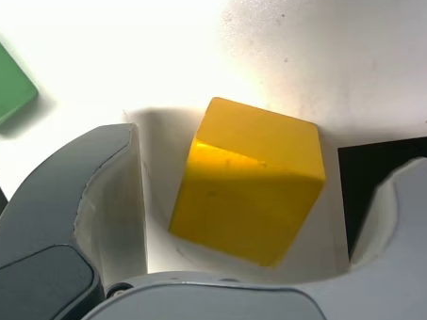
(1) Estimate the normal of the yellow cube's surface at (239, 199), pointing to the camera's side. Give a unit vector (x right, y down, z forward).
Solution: x=-0.14, y=0.46, z=-0.88
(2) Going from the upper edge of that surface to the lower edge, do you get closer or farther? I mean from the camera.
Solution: farther
